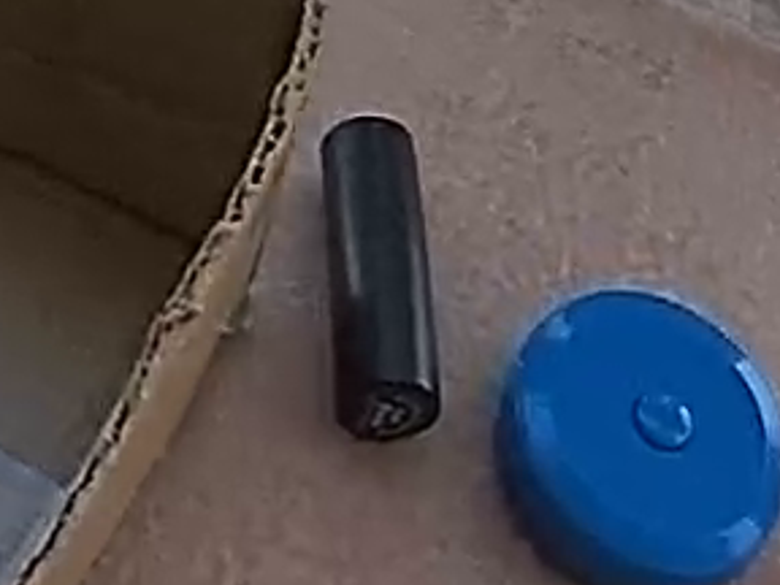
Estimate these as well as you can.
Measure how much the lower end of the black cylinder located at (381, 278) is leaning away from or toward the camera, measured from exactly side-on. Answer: toward by 36 deg
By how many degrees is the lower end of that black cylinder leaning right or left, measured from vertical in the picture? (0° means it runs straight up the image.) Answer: right by 5 deg
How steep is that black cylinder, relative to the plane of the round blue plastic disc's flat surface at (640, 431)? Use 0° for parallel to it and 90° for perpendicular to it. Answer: 0 deg
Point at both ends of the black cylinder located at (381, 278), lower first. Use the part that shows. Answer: (392, 440) and (365, 117)
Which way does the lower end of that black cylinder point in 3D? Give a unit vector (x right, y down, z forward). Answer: (0.07, 0.82, -0.57)
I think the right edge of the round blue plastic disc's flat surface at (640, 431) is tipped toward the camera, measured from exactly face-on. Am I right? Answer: no
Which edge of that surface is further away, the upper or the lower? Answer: upper
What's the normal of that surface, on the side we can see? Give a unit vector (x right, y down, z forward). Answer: (0.26, -0.57, -0.78)
